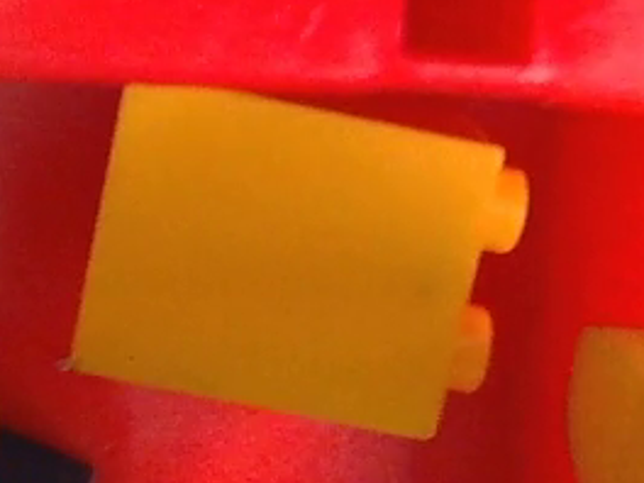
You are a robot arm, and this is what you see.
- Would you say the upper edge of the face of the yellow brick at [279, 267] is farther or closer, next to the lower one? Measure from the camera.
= Closer
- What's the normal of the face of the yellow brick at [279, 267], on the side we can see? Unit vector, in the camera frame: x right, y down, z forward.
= [0.06, 0.32, -0.94]
